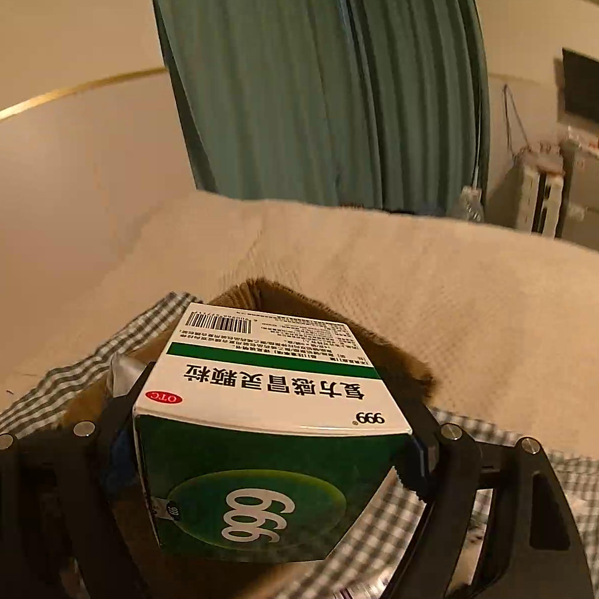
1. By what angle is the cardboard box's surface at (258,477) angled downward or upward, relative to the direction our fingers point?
3 deg downward
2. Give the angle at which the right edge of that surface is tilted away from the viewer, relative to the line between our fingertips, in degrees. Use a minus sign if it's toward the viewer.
3
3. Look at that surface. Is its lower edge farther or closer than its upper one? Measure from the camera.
farther
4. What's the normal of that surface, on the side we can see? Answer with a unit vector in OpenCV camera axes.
x=0.14, y=0.34, z=-0.93
